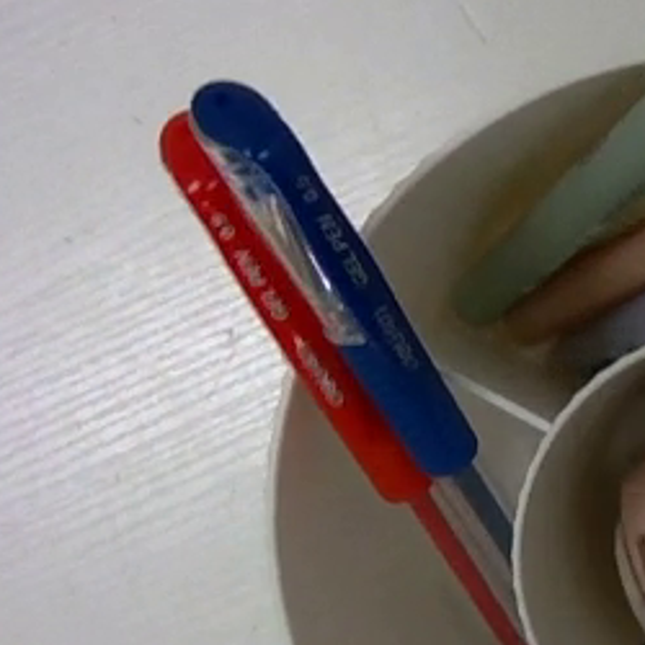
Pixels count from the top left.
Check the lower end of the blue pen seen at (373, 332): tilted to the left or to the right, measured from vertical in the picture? right
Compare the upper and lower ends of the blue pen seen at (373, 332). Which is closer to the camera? upper
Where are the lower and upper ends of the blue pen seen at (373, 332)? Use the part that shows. (514, 553) and (214, 80)
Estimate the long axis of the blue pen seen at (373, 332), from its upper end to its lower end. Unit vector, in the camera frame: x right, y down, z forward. (0.49, 0.79, 0.38)
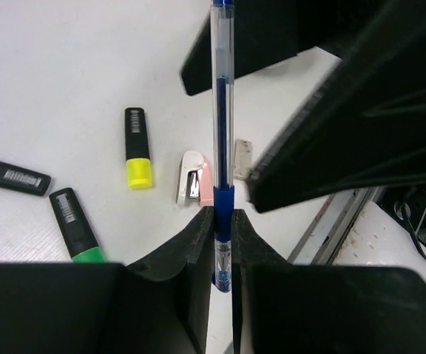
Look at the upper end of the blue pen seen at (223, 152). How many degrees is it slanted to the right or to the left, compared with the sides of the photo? 0 degrees
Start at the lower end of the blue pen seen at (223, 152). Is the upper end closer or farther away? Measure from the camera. closer
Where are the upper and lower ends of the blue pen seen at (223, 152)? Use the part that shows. (223, 0) and (223, 291)
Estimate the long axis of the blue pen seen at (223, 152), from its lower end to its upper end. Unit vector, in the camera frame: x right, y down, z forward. (-0.01, -0.93, -0.37)
